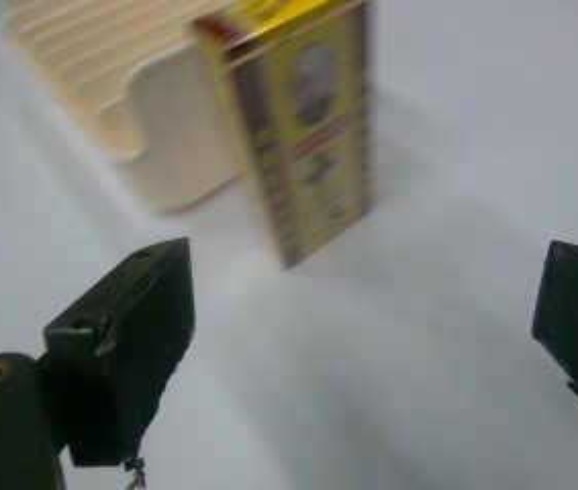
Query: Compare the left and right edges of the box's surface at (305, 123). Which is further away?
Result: right
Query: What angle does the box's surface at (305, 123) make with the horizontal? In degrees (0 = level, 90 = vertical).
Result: 88°
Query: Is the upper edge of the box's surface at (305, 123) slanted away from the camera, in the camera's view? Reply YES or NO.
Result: NO
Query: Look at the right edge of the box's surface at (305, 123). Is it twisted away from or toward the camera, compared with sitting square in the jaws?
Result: away
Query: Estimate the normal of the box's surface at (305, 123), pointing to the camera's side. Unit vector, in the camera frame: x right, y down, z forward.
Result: (0.53, 0.65, -0.55)
